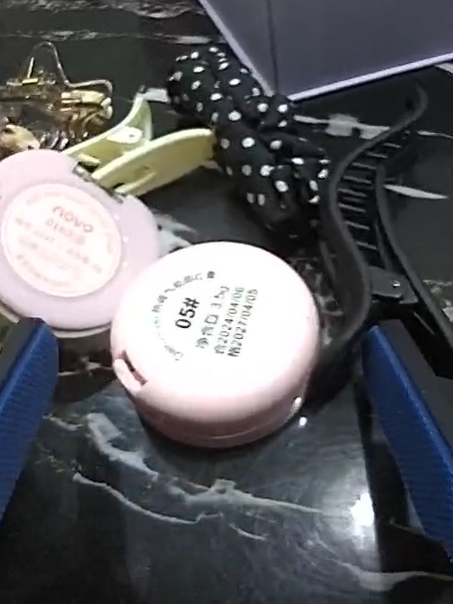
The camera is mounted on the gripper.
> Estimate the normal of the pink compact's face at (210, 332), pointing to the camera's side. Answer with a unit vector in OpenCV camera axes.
(-0.12, -0.53, -0.84)
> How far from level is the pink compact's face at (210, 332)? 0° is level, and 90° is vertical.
2 degrees.
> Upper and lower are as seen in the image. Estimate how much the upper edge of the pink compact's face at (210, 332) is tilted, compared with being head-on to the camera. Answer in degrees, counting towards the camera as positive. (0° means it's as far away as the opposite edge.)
-29
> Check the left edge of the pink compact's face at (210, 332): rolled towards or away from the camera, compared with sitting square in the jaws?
Away.
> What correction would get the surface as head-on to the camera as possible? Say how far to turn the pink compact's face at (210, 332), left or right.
Turn it right by 9 degrees.
